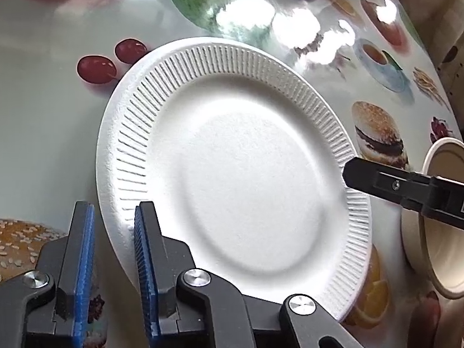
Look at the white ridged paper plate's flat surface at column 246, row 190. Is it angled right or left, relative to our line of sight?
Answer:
right
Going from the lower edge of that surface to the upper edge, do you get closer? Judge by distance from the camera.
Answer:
nope
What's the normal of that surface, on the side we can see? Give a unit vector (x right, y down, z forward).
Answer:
[0.56, -0.33, -0.76]
